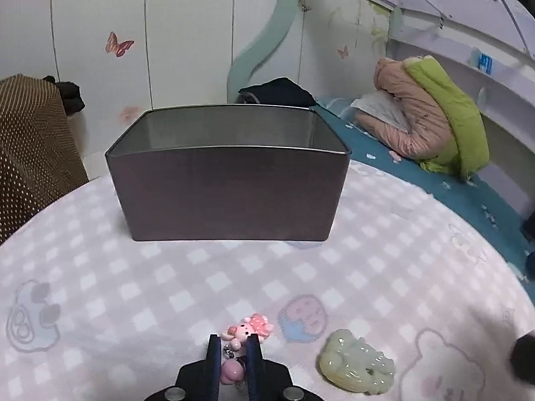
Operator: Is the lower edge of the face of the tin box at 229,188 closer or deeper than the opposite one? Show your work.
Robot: Normal (right, down, forward): [0.08, 0.58, -0.81]
Result: Deeper
